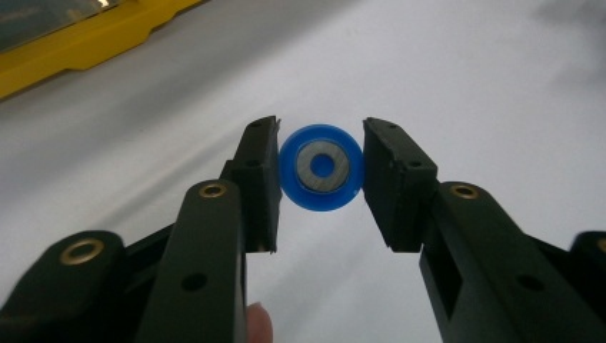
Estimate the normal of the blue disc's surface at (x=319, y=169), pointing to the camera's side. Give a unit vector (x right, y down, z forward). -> (0.02, 0.04, -1.00)
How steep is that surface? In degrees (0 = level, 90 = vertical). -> 27°
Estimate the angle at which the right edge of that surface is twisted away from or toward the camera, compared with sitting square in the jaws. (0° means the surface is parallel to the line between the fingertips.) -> Away by 1°
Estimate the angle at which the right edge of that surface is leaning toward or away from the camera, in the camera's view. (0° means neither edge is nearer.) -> Away by 4°
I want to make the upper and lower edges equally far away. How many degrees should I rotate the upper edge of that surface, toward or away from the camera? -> Turn it away from the camera by 2°
